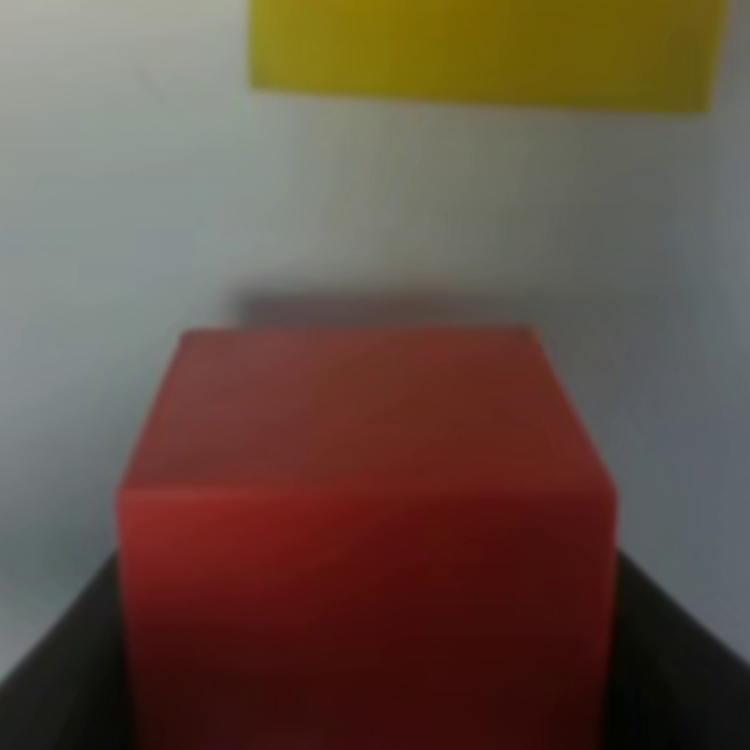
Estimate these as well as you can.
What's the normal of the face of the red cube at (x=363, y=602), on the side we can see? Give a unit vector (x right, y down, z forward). [0.03, 0.36, -0.93]
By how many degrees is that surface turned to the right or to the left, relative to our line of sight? To the right by 1°.
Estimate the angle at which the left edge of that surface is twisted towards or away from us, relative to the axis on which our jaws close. Away from us by 3°.
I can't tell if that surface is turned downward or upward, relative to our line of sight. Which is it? Downward.
